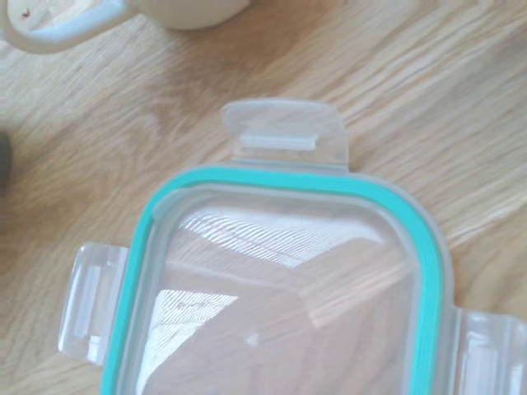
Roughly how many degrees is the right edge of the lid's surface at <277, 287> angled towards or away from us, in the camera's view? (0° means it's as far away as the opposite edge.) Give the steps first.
Normal (right, down, forward): x=-0.41, y=-0.22, z=-0.89
Result: towards by 23 deg

